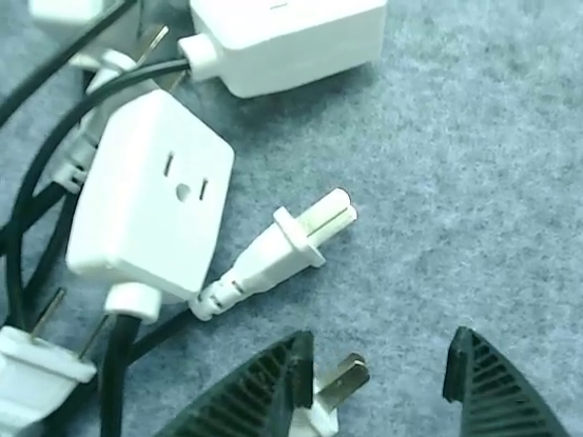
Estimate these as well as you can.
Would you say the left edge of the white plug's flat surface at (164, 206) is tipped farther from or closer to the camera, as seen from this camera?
Closer.
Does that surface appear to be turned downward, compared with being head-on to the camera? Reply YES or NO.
NO
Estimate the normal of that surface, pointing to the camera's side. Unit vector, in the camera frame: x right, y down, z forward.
x=0.78, y=-0.19, z=-0.60
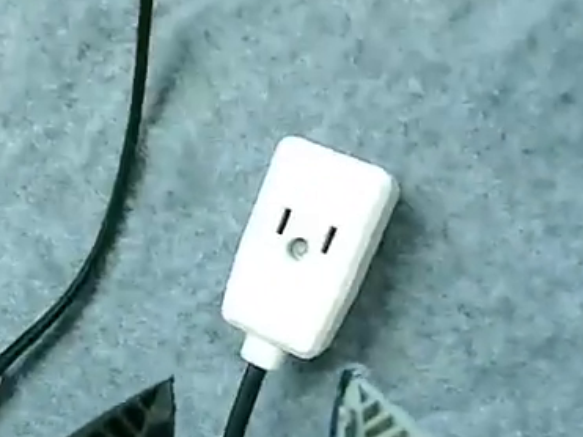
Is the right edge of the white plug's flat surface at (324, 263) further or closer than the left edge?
Closer.
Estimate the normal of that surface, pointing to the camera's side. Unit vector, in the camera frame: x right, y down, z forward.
x=-0.27, y=-0.03, z=-0.96
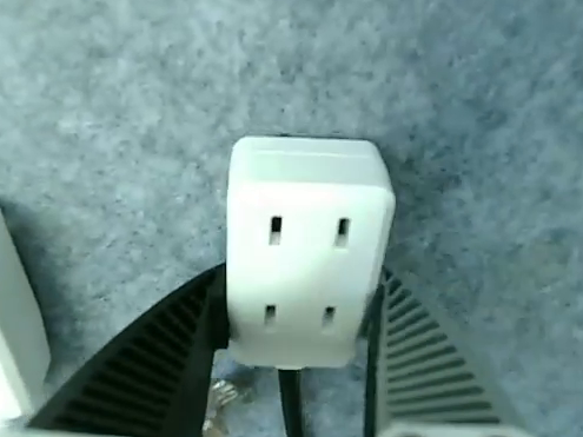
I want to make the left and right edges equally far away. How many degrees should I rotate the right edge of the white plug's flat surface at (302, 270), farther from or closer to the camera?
Turn it 2° closer to the camera.
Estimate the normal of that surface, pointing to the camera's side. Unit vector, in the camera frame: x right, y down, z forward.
x=0.01, y=0.61, z=-0.79
